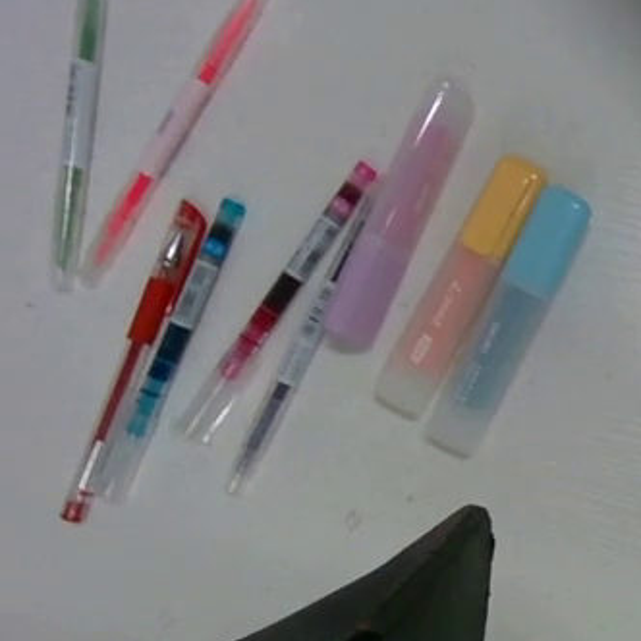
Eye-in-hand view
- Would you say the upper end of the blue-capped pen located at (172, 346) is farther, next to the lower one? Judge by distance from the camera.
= No
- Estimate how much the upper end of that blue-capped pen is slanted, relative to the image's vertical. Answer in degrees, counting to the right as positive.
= 23
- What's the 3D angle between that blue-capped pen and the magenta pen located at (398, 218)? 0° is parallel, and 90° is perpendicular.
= 7°
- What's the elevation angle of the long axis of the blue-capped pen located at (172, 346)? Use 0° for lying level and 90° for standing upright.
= 3°
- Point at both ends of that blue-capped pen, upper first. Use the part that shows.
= (236, 199) and (107, 499)
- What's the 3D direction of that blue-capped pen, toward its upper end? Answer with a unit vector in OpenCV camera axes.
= [0.40, -0.92, -0.07]
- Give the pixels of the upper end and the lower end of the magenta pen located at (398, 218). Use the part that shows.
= (458, 84) and (340, 347)
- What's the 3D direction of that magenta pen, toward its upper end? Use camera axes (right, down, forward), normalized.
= [0.40, -0.92, 0.05]
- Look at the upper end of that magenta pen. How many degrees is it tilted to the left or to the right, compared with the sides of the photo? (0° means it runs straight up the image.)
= 24° to the right
